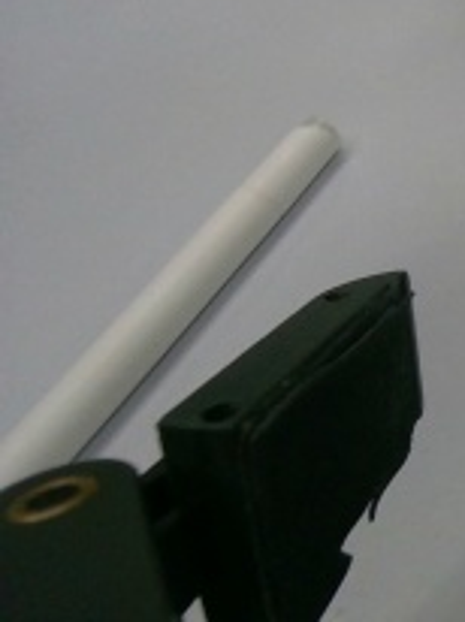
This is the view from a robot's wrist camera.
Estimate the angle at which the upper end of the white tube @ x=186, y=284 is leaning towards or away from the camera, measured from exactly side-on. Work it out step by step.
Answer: Ends: upper x=327, y=125; lower x=3, y=488
Axis, lower to upper (right, down, forward): x=0.57, y=-0.81, z=0.14
Result: away by 9 degrees
